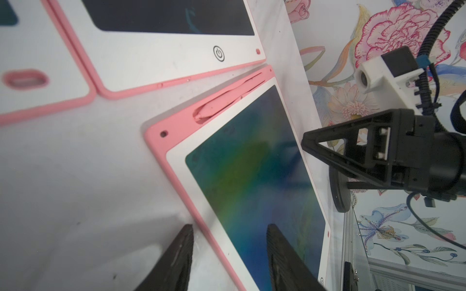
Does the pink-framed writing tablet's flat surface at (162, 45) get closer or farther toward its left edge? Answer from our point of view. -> Closer
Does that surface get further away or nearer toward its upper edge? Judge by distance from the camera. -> Further away
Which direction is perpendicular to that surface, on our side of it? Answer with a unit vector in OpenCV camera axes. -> (0.74, -0.16, -0.66)
